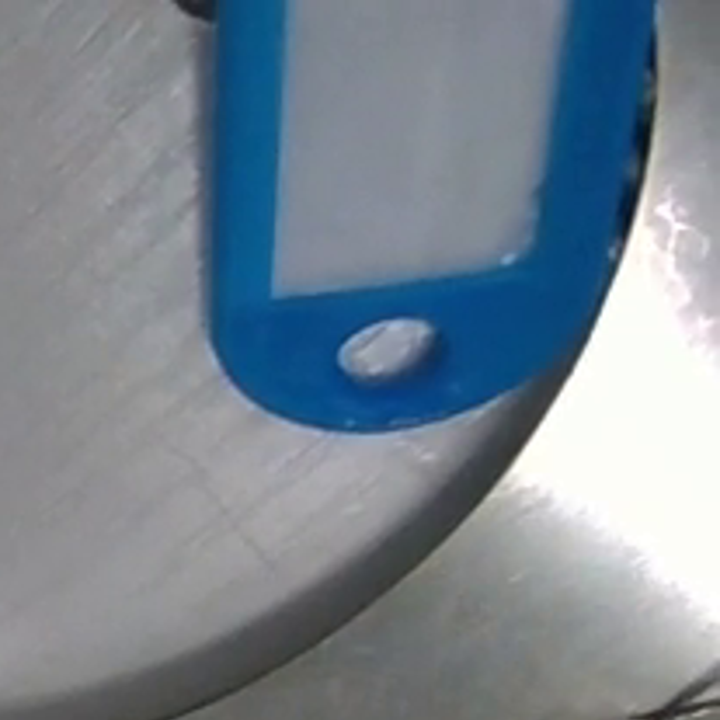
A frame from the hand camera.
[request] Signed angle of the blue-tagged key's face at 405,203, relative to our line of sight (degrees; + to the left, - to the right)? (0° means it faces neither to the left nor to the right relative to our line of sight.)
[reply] -13
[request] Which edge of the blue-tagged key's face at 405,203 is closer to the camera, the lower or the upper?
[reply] Upper
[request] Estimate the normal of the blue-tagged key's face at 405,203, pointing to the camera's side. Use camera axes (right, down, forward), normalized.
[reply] (0.21, 0.26, -0.94)
